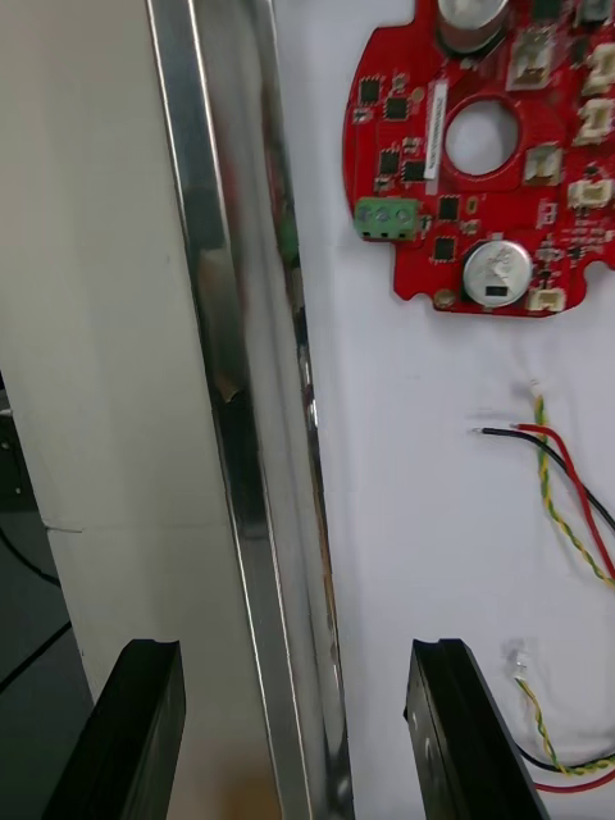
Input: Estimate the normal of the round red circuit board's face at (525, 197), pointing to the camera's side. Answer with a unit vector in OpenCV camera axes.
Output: [-0.28, 0.27, -0.92]
